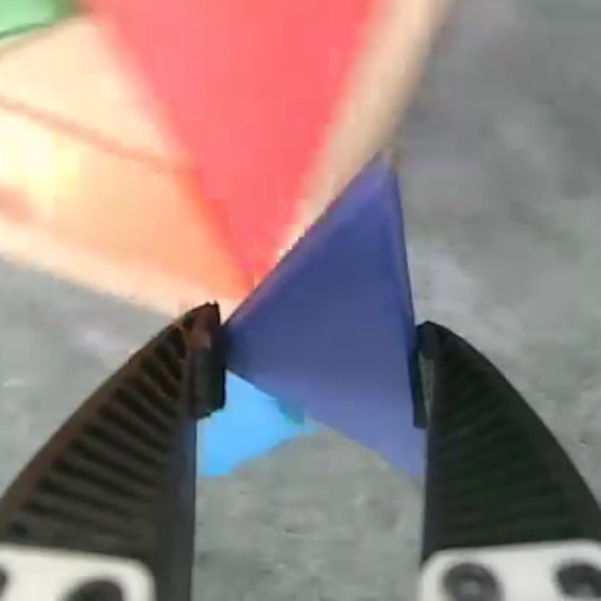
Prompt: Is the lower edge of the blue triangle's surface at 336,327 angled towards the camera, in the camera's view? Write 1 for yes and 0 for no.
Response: 0

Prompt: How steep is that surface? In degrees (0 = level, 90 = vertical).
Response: 14 deg

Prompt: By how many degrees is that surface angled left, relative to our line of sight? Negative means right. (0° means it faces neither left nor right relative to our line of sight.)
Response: 17

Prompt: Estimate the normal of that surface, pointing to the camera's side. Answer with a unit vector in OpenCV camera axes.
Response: [-0.28, 0.55, -0.79]

